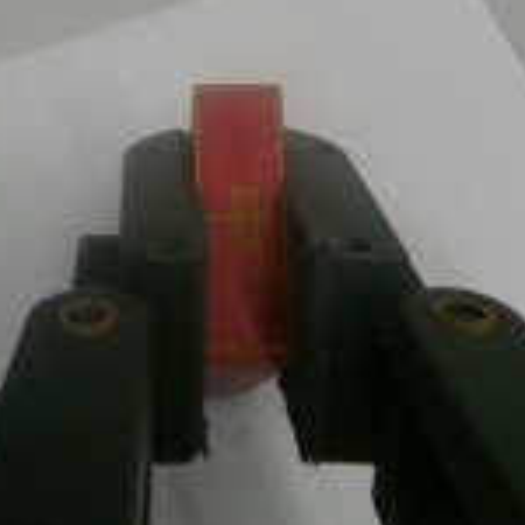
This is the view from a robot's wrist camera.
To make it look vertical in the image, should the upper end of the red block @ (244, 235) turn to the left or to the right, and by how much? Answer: turn it to the right by 4 degrees
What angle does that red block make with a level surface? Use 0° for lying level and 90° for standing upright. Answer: 5 degrees
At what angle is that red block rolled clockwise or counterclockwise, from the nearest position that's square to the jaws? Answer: counterclockwise by 3 degrees
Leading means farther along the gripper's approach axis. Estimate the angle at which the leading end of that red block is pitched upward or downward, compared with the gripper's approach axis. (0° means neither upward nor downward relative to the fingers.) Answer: upward by 56 degrees
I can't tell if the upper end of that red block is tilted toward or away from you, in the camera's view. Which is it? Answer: away from me
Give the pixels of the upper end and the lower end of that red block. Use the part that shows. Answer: (234, 84) and (255, 393)
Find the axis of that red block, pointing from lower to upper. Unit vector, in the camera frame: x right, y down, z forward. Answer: (-0.06, -0.99, 0.15)
